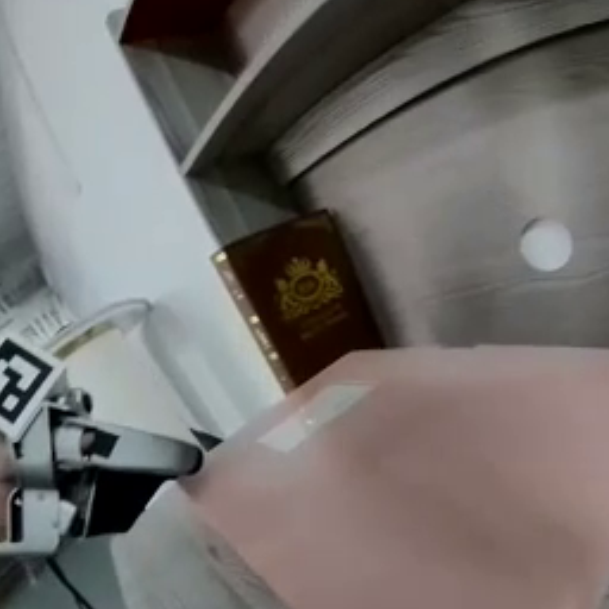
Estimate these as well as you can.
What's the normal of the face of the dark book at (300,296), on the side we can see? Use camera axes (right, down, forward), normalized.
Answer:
[0.48, -0.15, -0.86]
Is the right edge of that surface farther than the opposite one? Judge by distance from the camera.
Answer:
Yes.
